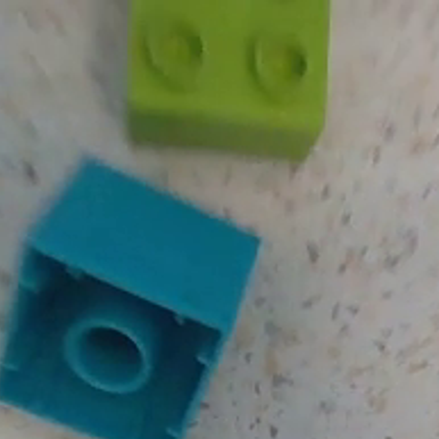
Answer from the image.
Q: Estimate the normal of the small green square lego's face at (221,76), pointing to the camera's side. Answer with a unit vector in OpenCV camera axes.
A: x=0.06, y=-0.25, z=-0.97
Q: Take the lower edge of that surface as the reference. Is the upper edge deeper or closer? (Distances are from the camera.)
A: deeper
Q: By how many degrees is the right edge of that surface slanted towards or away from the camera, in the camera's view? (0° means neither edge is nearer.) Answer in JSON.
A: {"direction": "away", "degrees": 4}
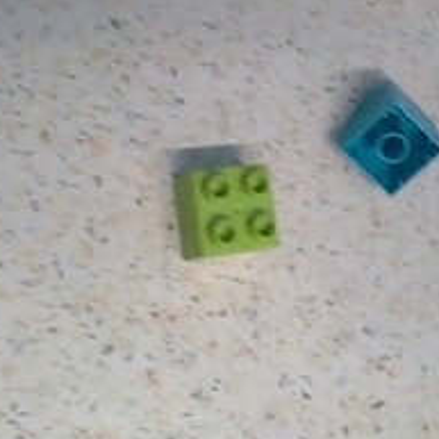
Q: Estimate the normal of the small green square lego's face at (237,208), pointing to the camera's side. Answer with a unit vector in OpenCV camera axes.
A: x=0.38, y=-0.09, z=-0.92
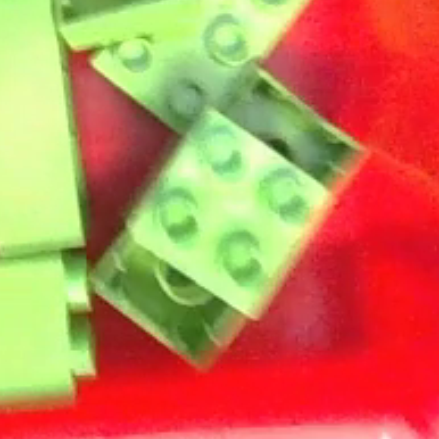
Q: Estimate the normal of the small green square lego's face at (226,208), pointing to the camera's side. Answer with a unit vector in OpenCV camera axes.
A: x=0.15, y=0.06, z=-0.99
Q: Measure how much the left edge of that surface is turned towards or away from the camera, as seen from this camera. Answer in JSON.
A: {"direction": "towards", "degrees": 9}
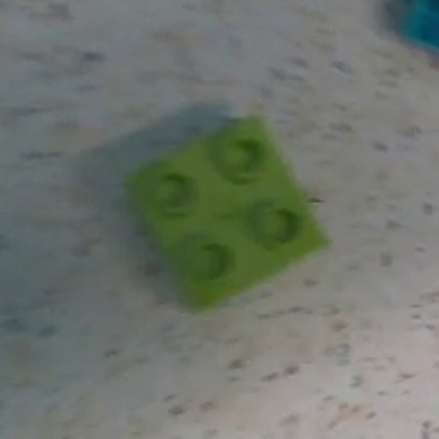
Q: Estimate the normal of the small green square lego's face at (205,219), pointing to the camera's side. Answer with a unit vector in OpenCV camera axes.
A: x=0.02, y=-0.10, z=-0.99
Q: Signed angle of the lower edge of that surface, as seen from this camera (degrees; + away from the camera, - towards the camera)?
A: -6
